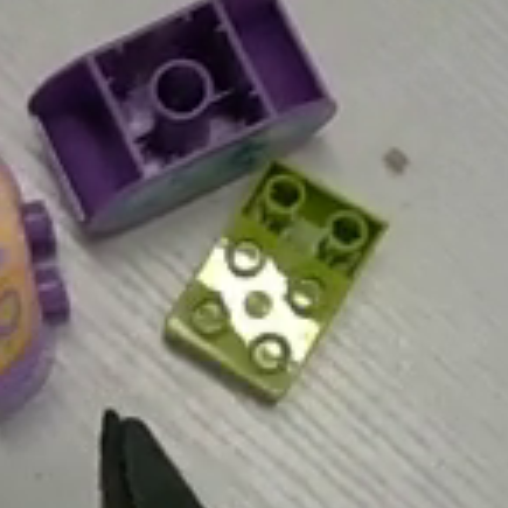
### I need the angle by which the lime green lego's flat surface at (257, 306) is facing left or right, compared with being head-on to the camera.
right by 2 degrees

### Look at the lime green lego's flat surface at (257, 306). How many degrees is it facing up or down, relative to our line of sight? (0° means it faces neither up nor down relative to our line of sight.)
up by 6 degrees

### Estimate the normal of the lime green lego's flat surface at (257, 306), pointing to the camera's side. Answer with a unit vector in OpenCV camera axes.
x=0.03, y=-0.13, z=-0.99

